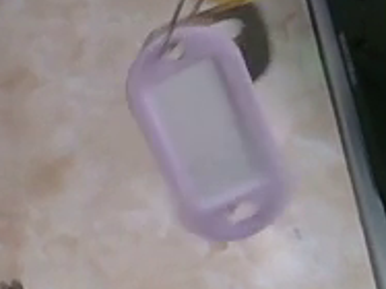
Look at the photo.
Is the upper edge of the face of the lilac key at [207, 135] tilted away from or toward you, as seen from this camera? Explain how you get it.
Normal (right, down, forward): [0.12, 0.32, -0.94]
Result: toward
